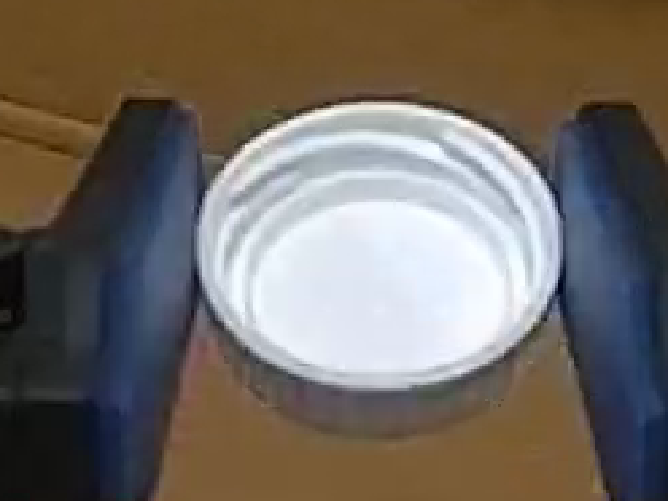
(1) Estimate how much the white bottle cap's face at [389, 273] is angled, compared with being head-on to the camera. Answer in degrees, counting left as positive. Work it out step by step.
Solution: Normal (right, down, forward): x=0.01, y=-0.39, z=-0.92
Result: -2
